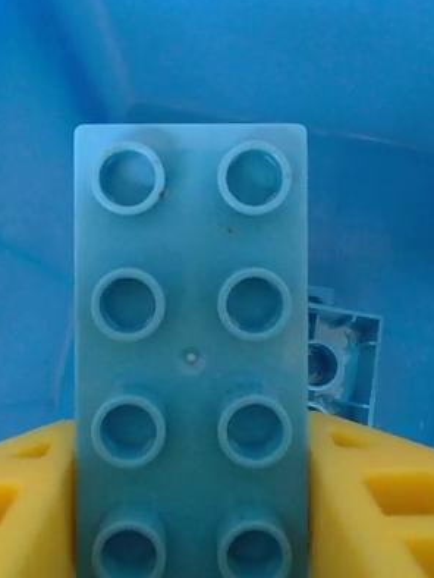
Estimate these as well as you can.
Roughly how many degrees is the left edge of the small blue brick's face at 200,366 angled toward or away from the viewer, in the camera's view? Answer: 1 degree toward
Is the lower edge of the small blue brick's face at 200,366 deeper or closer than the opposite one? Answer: Deeper
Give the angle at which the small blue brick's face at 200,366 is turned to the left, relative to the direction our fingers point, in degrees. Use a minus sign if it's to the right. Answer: 0
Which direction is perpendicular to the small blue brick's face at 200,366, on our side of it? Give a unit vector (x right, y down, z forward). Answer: x=0.05, y=0.08, z=-1.00
